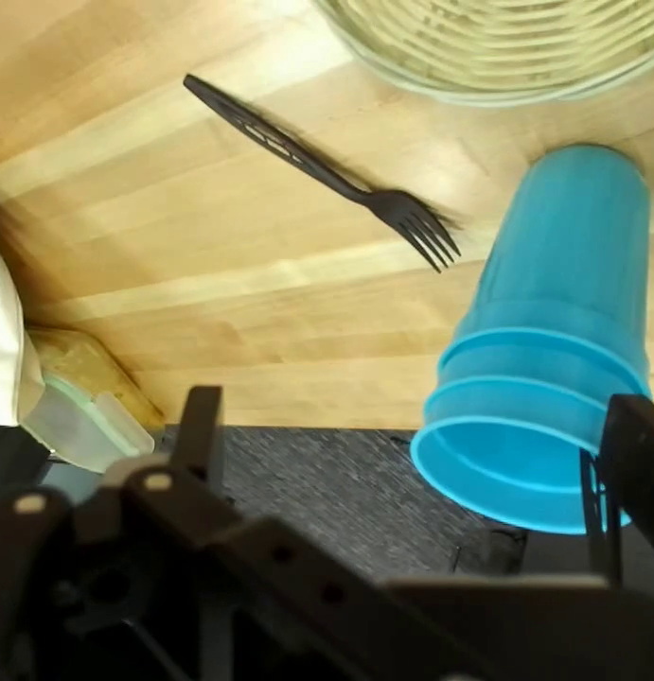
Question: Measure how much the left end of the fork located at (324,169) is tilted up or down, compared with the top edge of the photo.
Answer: 31° up

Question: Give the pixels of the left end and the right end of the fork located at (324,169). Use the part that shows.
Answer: (182,81) and (462,253)

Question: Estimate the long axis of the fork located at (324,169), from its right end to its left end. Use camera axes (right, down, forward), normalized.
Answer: x=-0.85, y=-0.50, z=-0.16

